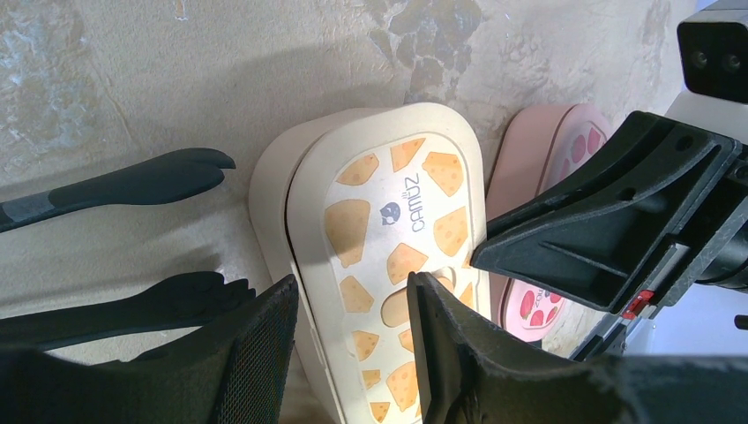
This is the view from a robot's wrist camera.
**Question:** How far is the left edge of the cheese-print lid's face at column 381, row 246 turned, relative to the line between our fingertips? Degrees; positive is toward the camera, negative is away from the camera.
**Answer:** 30

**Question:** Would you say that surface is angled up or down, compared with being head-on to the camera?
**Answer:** Down.

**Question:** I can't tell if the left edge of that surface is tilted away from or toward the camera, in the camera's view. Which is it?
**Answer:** Toward the camera.

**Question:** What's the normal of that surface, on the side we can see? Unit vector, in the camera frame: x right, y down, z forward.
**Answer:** x=0.50, y=0.26, z=-0.83

